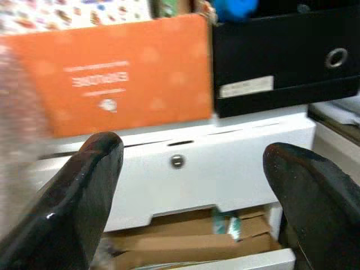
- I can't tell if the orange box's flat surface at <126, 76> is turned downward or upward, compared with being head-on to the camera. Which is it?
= down
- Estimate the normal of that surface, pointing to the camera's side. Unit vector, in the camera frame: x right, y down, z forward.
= x=0.10, y=0.49, z=-0.86
